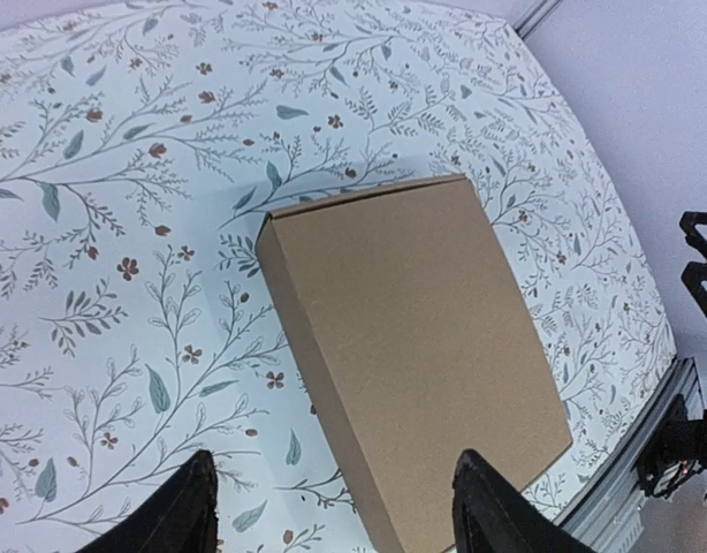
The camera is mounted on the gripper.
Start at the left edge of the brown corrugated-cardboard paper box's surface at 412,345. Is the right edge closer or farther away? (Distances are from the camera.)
farther away
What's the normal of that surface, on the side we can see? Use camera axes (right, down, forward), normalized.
(0.38, -0.29, -0.88)
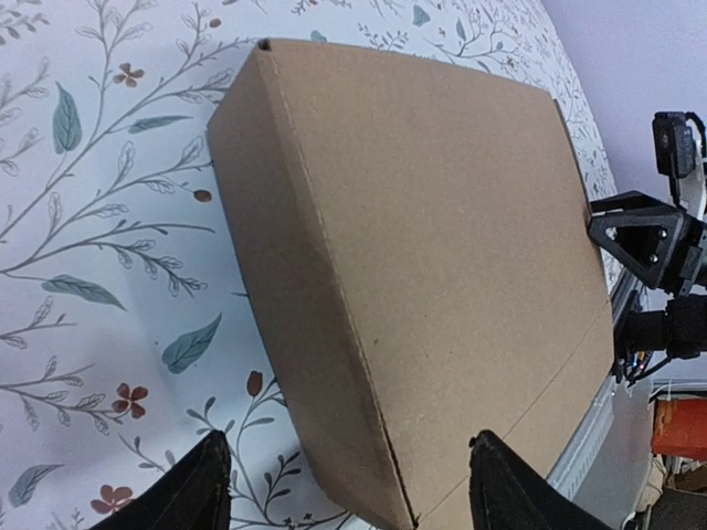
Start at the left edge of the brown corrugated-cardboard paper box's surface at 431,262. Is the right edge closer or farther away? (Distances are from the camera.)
farther away
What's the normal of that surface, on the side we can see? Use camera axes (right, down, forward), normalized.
(0.58, -0.14, -0.80)
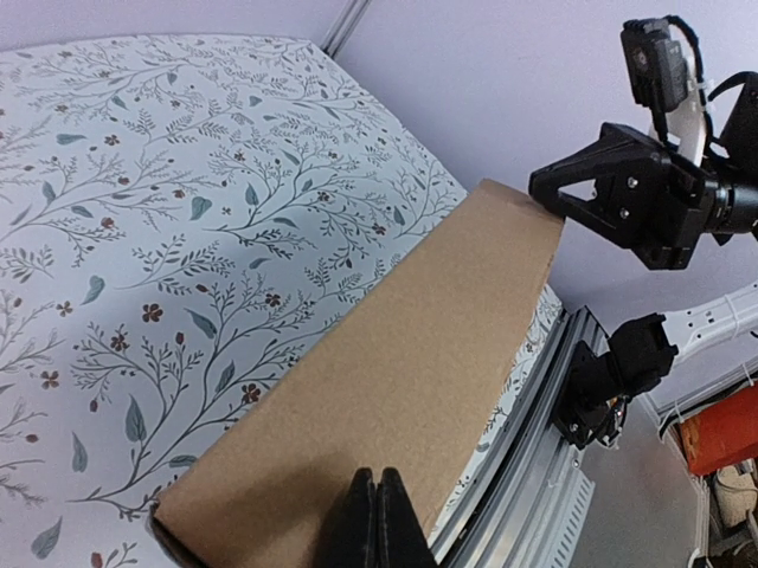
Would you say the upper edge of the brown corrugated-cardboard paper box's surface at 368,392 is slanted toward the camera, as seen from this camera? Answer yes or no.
no
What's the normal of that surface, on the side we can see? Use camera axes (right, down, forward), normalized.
(0.25, -0.71, -0.66)
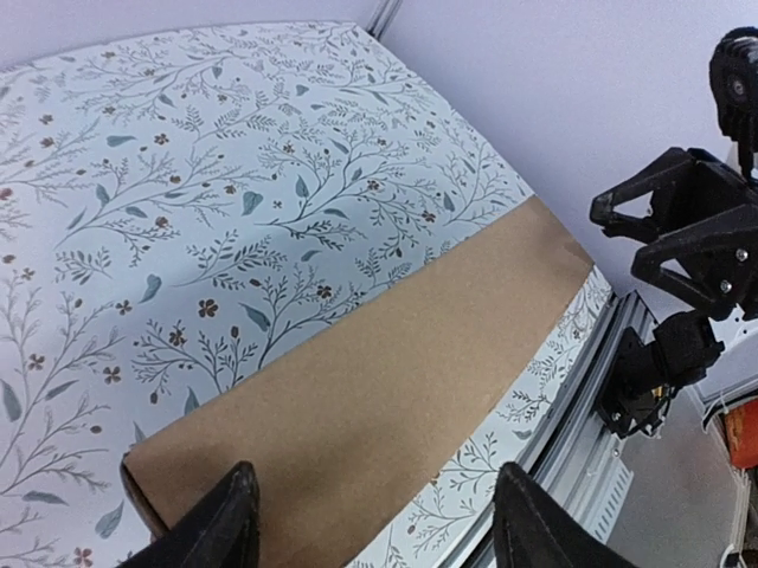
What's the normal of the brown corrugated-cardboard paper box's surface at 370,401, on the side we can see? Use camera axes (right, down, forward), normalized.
(0.39, -0.55, -0.74)
